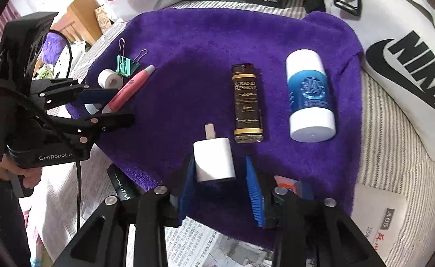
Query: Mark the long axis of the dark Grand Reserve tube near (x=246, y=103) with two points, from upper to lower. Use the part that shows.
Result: (x=242, y=63) and (x=249, y=143)
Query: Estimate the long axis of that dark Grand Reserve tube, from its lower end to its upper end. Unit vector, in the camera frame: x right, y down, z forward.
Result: (0.01, -0.94, 0.35)
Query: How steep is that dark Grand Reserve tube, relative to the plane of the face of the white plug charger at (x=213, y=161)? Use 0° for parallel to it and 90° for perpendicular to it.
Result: 1 deg.
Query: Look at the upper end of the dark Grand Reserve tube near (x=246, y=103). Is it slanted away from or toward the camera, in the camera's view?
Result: Away.
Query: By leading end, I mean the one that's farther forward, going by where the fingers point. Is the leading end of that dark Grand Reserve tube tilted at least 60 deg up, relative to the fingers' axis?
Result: No.
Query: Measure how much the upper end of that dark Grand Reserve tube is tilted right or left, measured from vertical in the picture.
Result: Left by 5 deg.
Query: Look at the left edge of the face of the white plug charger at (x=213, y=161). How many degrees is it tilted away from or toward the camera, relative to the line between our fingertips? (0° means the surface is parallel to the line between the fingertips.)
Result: Away by 11 deg.
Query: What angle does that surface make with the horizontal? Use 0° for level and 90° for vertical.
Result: 3 deg.
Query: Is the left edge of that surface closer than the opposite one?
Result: No.
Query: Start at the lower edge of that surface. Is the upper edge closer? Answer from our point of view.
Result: No.
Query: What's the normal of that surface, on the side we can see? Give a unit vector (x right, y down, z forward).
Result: (-0.21, -0.36, -0.91)
